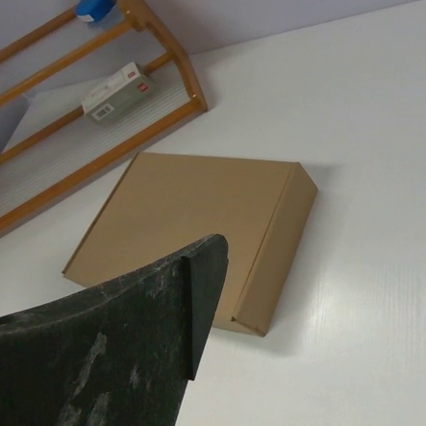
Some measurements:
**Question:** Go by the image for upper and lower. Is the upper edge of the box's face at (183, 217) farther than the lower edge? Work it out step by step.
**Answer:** Normal (right, down, forward): [-0.55, -0.46, -0.69]
Result: Yep.

